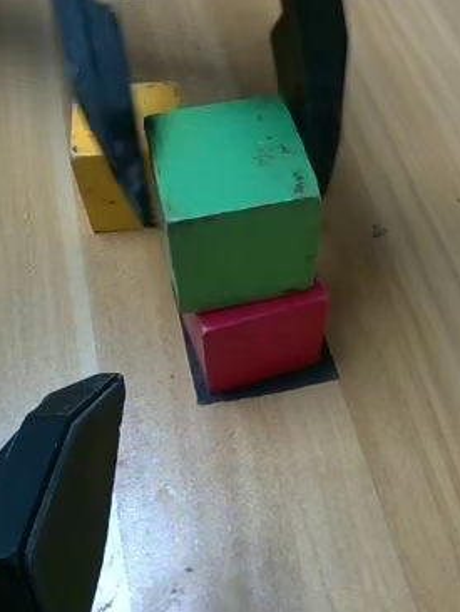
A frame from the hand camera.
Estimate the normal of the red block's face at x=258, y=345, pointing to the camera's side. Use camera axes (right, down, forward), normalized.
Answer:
[0.29, 0.76, -0.58]
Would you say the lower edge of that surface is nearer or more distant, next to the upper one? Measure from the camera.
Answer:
more distant
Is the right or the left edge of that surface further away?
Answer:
right
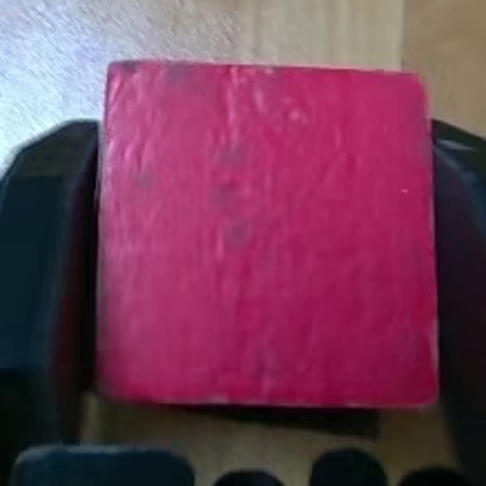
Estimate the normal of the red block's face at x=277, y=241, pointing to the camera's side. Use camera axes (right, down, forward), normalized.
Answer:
[0.10, -0.13, -0.99]
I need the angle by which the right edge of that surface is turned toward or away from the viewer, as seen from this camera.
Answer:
away by 8°
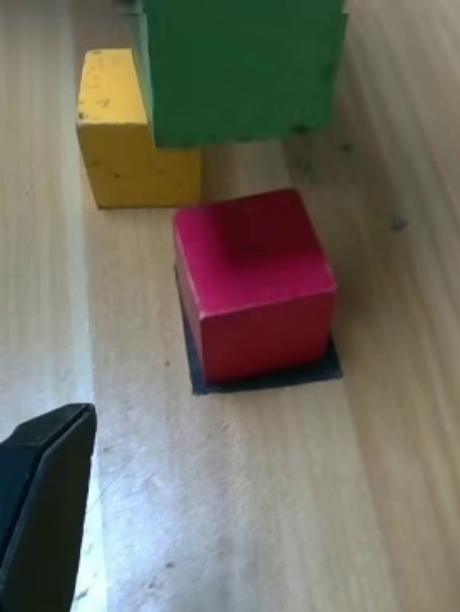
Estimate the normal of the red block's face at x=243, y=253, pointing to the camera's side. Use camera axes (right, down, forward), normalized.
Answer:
[0.02, -0.55, -0.84]
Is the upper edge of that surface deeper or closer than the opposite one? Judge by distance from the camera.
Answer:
deeper
